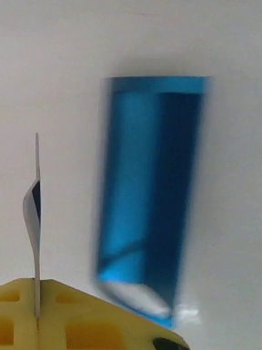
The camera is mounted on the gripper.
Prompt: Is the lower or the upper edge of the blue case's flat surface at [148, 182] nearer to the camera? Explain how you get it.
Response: Normal (right, down, forward): [-0.07, 0.22, -0.97]
Result: Upper

